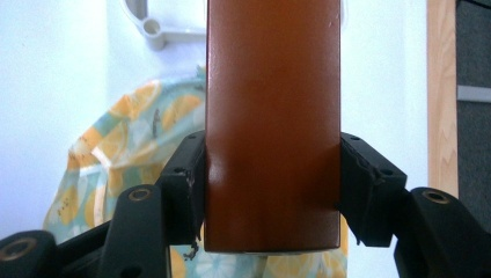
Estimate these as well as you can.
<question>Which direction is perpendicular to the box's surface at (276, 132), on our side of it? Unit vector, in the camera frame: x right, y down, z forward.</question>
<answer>(0.03, -0.03, -1.00)</answer>
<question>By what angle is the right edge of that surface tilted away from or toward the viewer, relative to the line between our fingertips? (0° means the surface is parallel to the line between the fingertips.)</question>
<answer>1° away</answer>
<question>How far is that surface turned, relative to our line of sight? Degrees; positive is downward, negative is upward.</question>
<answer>-3</answer>
